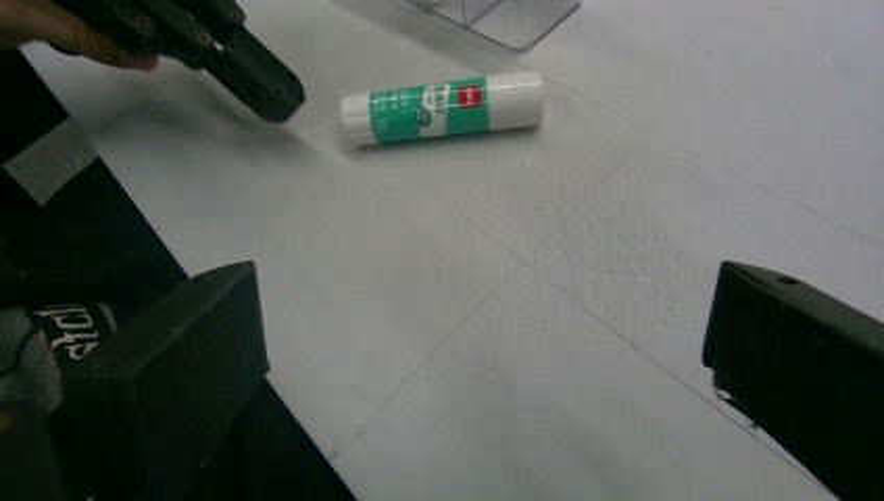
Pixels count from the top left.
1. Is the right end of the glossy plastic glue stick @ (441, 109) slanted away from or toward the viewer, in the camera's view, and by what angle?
6 degrees toward.
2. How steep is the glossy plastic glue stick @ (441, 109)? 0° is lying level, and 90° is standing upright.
0 degrees.
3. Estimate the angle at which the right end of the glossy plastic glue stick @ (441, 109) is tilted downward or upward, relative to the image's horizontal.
8 degrees up.
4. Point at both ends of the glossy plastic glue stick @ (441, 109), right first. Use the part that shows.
(542, 96) and (343, 123)
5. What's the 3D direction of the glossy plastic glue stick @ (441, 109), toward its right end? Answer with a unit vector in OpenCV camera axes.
x=0.99, y=-0.09, z=-0.13
